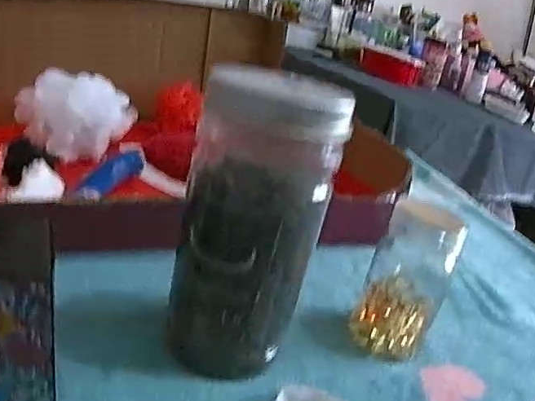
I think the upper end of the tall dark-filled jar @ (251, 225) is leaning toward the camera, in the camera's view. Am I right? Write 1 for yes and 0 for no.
1

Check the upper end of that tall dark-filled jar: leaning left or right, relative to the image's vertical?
Right.

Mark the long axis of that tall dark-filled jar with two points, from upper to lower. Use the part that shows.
(285, 71) and (212, 379)

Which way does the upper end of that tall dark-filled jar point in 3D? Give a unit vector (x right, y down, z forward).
x=0.23, y=-0.91, z=-0.34

